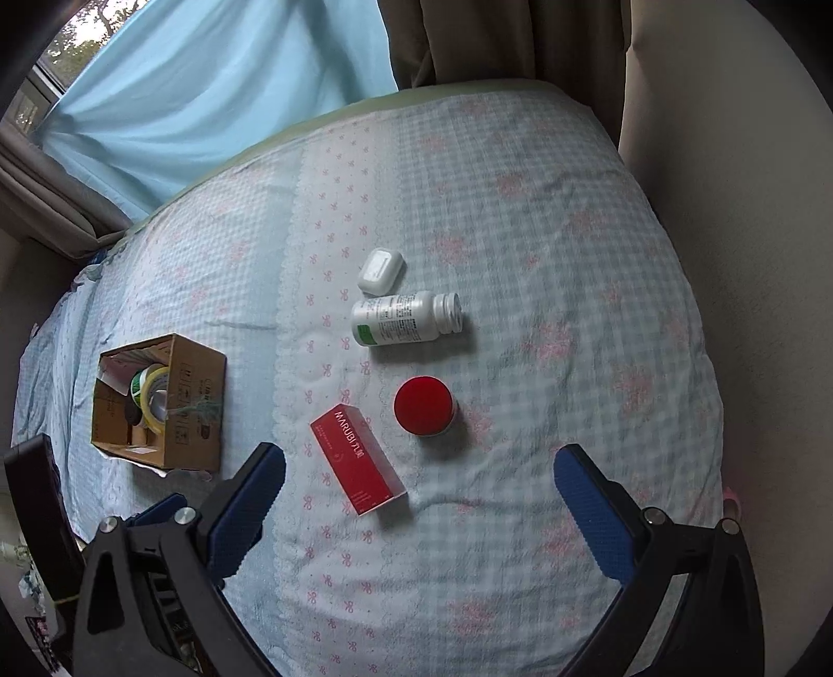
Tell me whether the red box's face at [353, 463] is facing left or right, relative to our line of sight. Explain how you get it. Normal (right, down, forward): [-0.24, -0.30, -0.92]
Result: left
